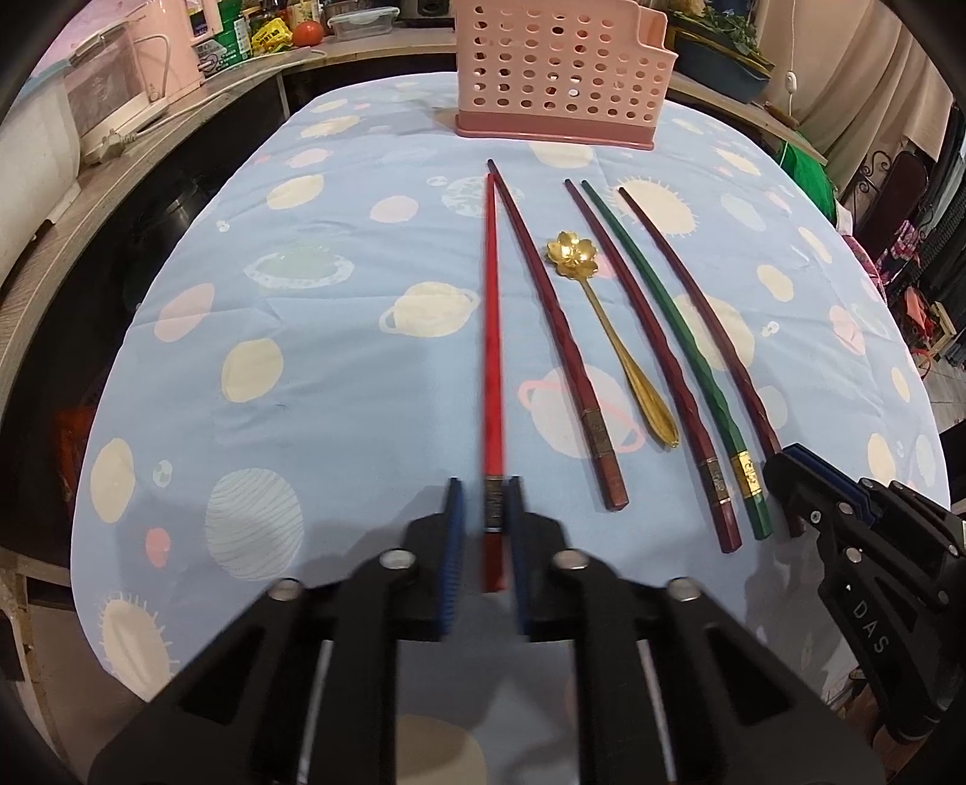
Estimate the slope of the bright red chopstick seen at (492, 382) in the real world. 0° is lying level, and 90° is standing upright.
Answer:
0°
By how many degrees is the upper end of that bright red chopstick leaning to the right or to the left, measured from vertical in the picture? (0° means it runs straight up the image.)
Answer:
1° to the left
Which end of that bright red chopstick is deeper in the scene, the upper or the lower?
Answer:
the upper end
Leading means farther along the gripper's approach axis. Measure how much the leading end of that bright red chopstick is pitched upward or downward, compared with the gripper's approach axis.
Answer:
47° upward
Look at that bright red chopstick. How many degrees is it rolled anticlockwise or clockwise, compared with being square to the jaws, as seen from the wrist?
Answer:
0°
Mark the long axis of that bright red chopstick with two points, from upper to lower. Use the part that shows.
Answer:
(490, 174) and (493, 591)
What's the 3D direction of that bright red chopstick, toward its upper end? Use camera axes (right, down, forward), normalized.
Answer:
x=0.00, y=-0.89, z=0.46
